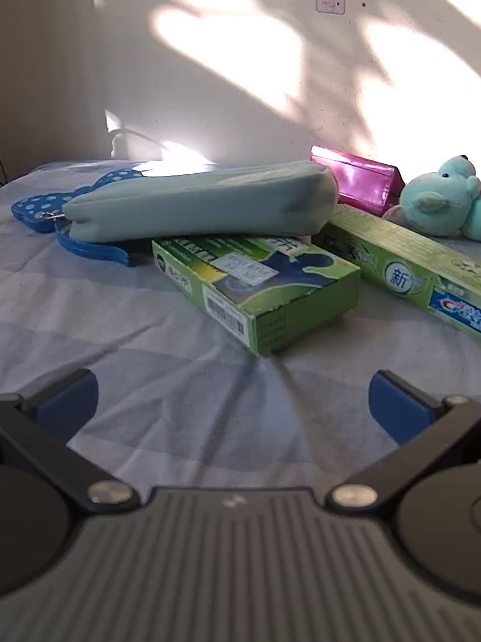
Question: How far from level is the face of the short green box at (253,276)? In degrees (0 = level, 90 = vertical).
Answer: 4 deg.

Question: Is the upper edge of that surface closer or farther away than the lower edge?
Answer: Farther away.

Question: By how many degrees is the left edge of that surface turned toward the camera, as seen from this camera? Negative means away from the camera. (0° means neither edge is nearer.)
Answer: -7

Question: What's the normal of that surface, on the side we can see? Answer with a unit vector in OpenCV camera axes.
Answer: x=-0.08, y=-0.79, z=-0.61

